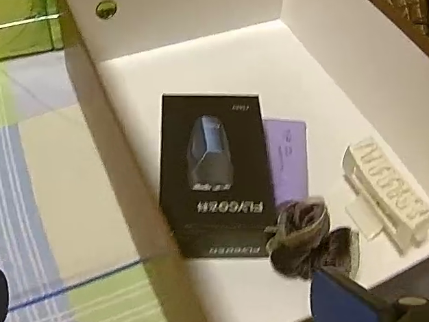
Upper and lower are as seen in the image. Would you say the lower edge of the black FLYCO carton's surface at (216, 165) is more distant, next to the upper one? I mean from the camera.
No.
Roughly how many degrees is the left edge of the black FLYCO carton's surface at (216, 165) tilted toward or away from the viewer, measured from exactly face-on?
6 deg toward the viewer.
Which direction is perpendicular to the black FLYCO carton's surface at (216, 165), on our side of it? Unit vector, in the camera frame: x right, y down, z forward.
x=0.08, y=-0.63, z=-0.77
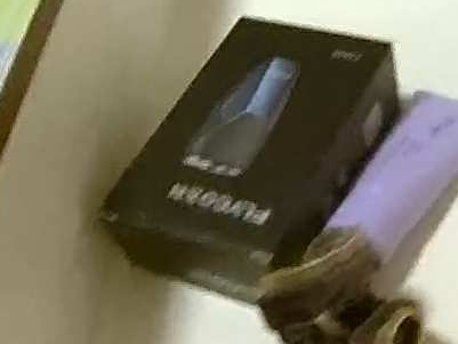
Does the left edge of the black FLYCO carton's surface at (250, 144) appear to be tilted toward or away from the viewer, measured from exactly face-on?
Away from the viewer.
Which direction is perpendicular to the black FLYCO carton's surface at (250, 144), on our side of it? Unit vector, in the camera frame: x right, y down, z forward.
x=-0.21, y=-0.66, z=-0.72
